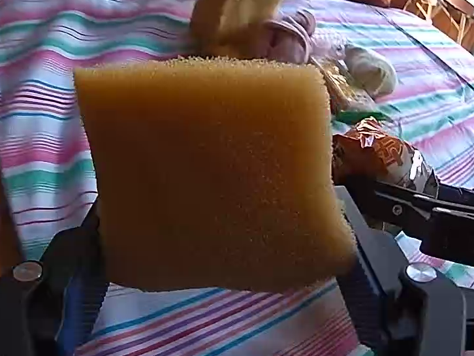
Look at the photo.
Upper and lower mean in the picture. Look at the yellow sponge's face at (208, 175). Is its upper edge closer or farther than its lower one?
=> Closer
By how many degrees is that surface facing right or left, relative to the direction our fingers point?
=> Left by 4 degrees
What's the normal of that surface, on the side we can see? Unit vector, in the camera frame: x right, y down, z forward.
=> [-0.02, 0.24, -0.97]
